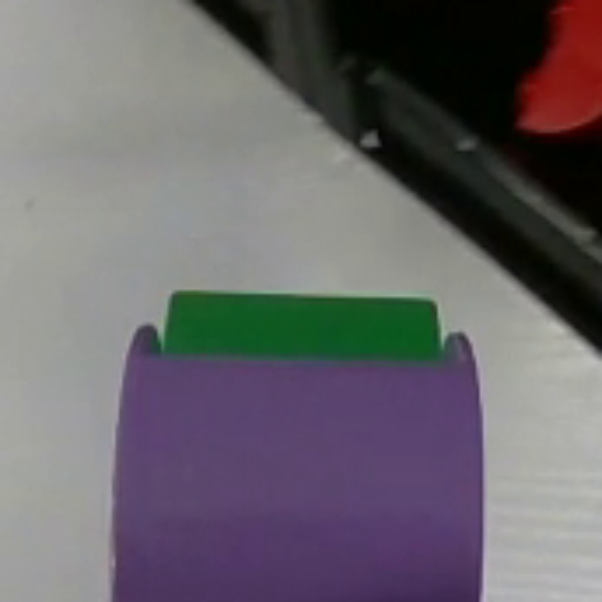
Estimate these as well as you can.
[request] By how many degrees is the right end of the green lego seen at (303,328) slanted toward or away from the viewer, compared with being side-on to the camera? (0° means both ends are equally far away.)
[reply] 4 degrees away from the viewer.
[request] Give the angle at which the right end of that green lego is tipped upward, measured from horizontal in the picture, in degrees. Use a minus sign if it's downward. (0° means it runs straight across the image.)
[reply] 0
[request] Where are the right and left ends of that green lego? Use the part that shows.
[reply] (443,328) and (162,328)
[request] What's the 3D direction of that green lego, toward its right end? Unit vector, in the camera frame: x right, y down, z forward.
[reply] (1.00, 0.00, 0.06)
